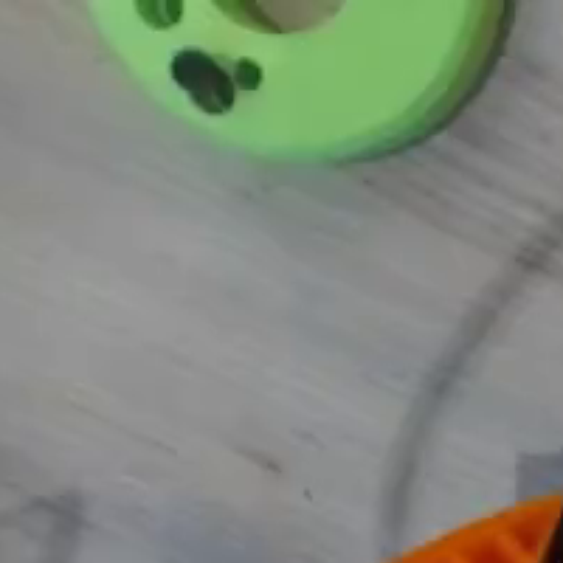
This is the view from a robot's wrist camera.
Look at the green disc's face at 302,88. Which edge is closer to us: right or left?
Right.
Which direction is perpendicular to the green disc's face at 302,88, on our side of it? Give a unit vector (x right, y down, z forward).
(-0.43, 0.10, -0.90)
